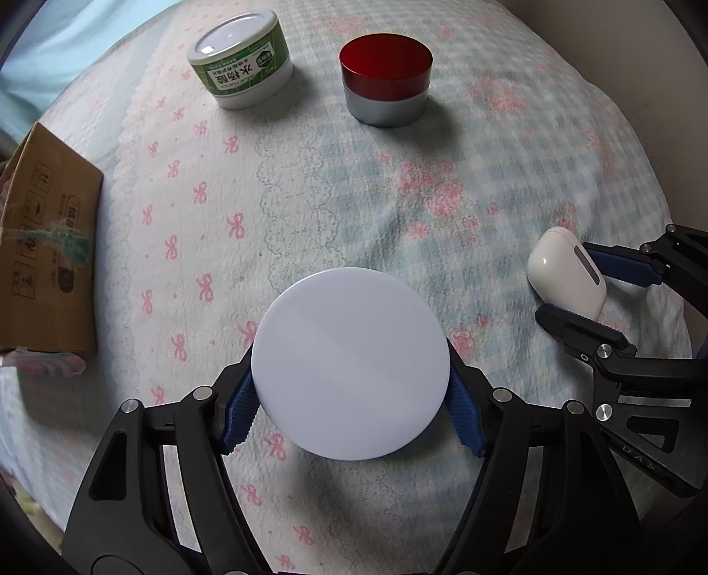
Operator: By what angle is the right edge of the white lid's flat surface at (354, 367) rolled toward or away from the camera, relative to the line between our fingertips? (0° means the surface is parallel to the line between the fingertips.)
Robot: 4° toward.
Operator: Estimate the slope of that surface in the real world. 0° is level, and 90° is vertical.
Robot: 3°.
